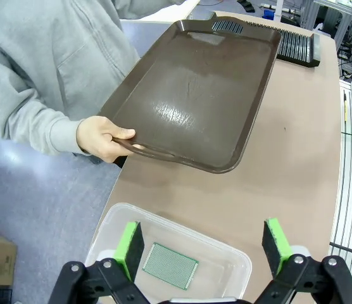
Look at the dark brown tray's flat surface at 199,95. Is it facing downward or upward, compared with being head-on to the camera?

Upward

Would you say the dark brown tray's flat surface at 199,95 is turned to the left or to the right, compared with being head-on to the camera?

To the left

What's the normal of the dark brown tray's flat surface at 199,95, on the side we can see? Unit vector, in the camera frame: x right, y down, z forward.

[-0.26, -0.45, -0.86]

